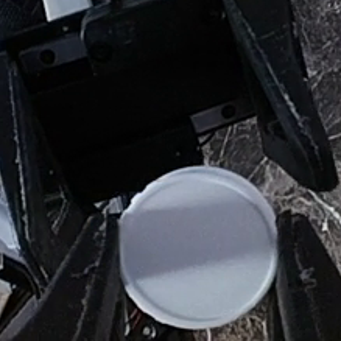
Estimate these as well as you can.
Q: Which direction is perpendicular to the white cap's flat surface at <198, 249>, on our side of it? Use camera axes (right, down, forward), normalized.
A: (-0.11, 0.05, -0.99)
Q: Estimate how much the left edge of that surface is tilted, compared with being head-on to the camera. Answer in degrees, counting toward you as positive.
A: -3
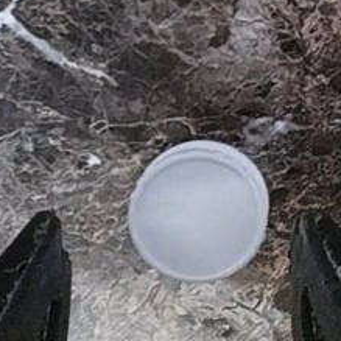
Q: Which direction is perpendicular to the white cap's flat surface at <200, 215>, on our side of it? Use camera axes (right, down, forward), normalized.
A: (-0.18, 0.03, -0.98)
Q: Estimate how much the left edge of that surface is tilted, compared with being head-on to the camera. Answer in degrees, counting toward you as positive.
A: -7
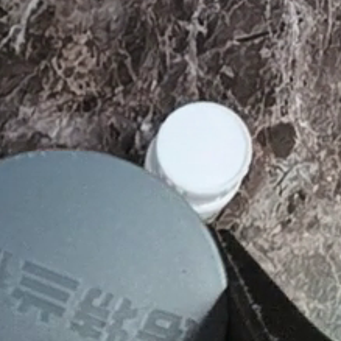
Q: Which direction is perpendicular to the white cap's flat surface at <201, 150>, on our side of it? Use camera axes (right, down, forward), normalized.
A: (0.09, -0.22, -0.97)
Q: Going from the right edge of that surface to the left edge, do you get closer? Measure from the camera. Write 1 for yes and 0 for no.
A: 1
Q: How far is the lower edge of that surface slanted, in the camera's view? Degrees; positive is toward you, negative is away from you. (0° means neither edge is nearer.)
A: 15
